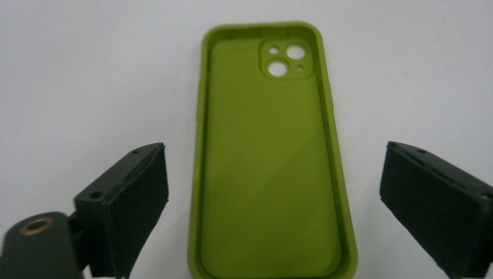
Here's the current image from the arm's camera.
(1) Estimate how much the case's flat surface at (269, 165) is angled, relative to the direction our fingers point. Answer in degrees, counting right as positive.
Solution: -4
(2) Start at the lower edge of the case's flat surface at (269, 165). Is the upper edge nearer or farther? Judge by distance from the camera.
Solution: Farther
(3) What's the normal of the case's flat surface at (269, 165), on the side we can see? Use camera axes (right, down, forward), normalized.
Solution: [-0.05, -0.38, -0.92]
